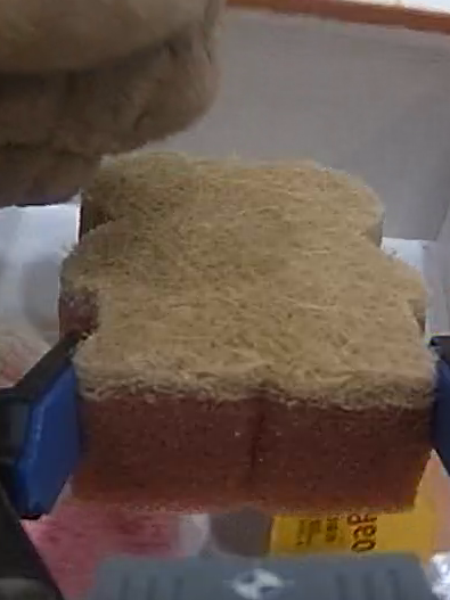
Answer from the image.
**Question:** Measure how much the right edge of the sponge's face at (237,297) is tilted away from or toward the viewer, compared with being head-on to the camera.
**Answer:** Away from the viewer by 2 deg.

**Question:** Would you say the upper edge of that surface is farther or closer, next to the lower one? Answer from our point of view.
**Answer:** Farther.

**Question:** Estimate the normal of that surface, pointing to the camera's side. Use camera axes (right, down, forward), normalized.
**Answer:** (0.02, -0.78, -0.63)

